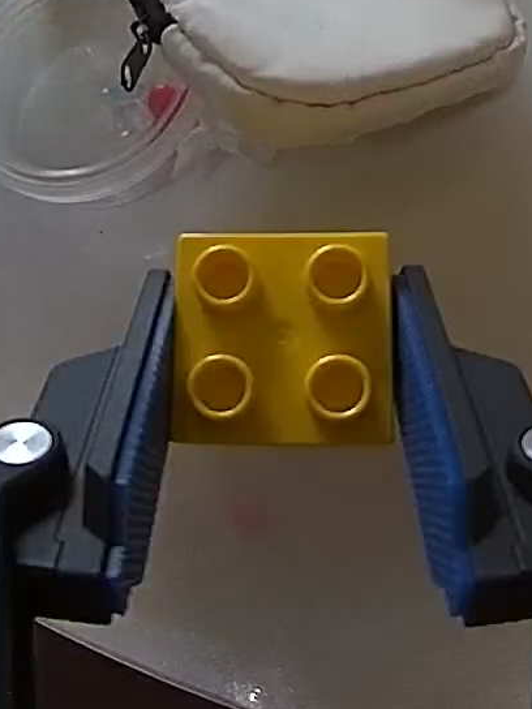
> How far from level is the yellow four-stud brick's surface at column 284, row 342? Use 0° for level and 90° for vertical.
4°
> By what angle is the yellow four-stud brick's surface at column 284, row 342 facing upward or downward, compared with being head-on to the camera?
up by 8°
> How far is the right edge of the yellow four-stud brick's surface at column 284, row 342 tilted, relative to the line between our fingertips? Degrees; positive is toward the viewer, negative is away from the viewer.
4
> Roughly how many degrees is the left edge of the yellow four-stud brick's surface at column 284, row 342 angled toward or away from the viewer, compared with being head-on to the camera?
away by 3°
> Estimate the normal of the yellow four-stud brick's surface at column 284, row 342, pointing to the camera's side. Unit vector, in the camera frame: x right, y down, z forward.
x=-0.08, y=-0.13, z=-0.99
